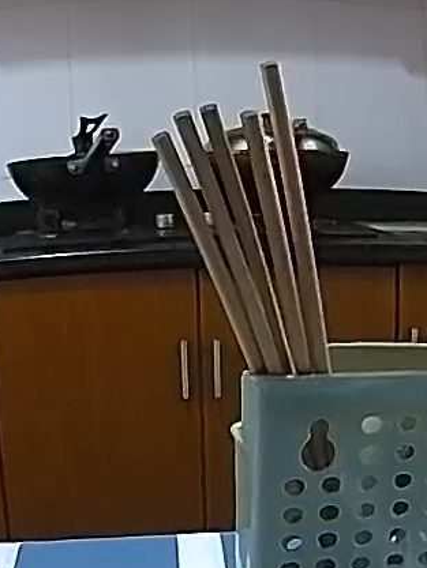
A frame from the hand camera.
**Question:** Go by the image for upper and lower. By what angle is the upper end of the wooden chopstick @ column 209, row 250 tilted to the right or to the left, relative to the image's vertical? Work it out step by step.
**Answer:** Ends: upper column 158, row 132; lower column 259, row 370
Result: 23 deg left

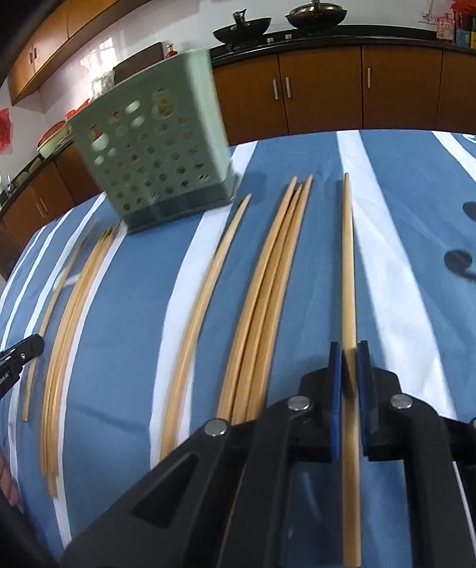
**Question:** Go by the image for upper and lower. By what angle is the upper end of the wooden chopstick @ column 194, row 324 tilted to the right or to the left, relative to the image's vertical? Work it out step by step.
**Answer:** Ends: upper column 249, row 193; lower column 165, row 461
Result: 17 deg right

